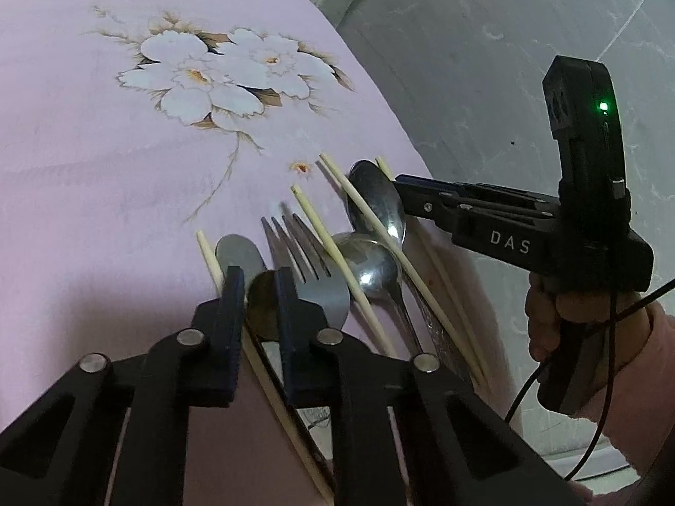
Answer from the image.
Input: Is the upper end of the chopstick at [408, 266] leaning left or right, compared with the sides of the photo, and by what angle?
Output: Left by 36 deg.
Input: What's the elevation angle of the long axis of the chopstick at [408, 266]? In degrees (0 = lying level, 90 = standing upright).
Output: 2 deg.
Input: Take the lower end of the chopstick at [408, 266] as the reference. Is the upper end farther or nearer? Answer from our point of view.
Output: Nearer.
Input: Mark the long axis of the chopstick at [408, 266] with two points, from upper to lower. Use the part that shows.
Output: [320, 154] and [484, 383]
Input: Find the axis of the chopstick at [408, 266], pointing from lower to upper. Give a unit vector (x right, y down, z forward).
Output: (-0.61, -0.79, -0.10)
